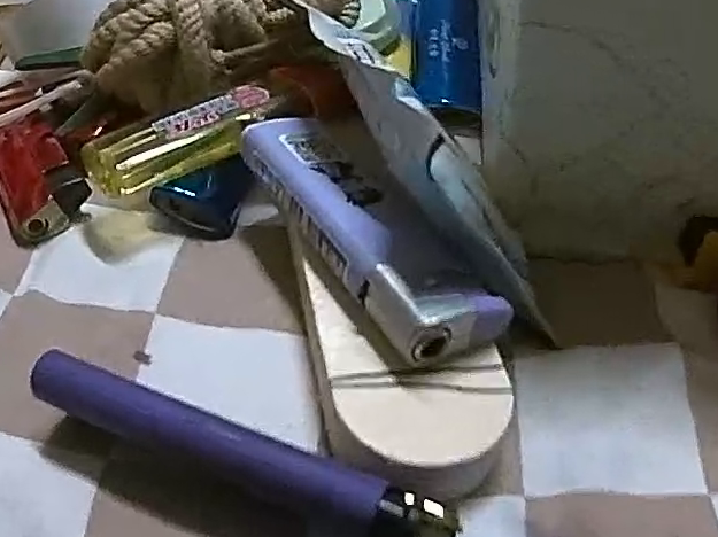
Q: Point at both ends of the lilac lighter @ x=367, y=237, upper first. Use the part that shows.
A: x=260, y=117 and x=472, y=361
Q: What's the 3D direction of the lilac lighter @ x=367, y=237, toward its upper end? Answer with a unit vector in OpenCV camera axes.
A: [-0.48, -0.60, 0.63]
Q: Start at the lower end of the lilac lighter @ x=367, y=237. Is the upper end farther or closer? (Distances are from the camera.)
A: farther
